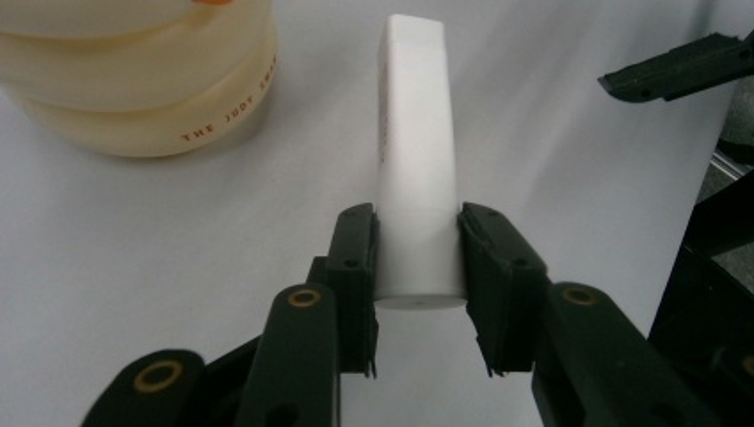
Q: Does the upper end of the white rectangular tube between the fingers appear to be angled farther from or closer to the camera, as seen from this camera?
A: Farther
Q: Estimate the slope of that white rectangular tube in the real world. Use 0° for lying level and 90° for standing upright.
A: 2 degrees
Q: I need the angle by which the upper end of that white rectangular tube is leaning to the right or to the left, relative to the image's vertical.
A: Left by 1 degree
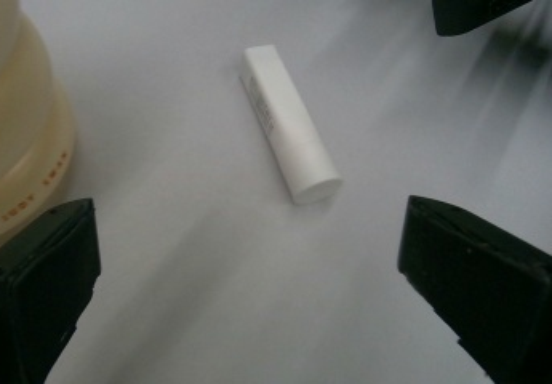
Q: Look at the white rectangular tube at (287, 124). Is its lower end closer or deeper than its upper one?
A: Closer
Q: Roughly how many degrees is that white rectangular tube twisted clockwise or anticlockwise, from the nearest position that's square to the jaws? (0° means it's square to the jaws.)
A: Anticlockwise by 21 degrees
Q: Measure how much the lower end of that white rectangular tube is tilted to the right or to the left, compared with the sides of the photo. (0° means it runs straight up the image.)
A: Right by 25 degrees
